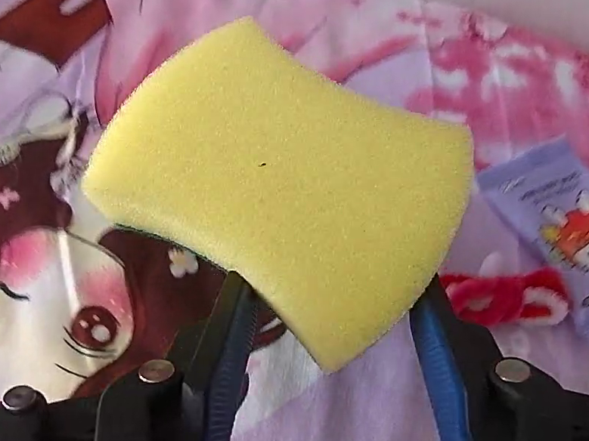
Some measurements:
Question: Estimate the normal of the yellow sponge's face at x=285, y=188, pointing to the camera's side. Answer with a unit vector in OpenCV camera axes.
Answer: (0.00, -0.36, -0.93)

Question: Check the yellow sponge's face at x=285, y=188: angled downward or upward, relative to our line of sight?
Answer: Up

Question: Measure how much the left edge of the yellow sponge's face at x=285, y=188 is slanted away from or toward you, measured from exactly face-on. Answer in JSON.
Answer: {"direction": "away", "degrees": 1}

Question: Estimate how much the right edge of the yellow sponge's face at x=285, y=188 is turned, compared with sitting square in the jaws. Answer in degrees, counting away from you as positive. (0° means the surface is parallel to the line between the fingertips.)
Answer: 3

